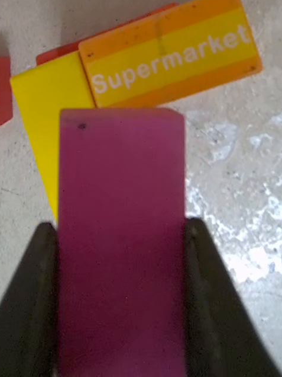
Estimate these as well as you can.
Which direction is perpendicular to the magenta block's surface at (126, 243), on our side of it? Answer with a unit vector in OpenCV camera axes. x=0.07, y=0.16, z=-0.98
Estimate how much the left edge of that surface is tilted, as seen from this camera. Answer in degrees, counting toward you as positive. 2
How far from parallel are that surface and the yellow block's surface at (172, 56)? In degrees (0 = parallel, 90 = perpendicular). 19°.
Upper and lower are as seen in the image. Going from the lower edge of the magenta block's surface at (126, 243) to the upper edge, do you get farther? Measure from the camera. No.
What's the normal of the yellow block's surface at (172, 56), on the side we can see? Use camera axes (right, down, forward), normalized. x=-0.15, y=0.39, z=-0.91
